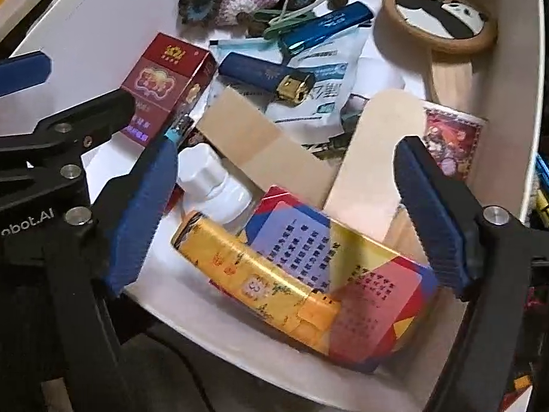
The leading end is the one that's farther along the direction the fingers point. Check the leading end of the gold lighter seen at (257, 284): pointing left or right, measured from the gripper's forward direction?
left
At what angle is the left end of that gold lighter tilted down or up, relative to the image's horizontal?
35 deg up
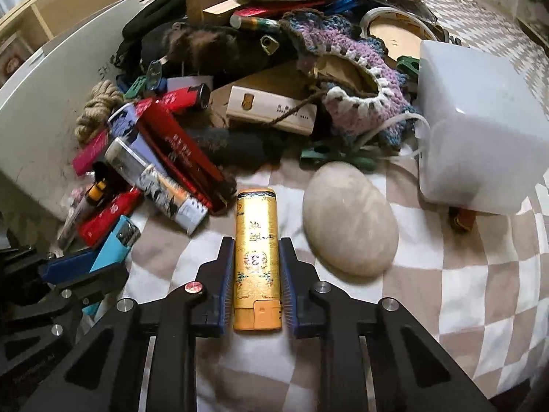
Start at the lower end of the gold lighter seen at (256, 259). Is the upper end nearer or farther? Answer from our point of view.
farther
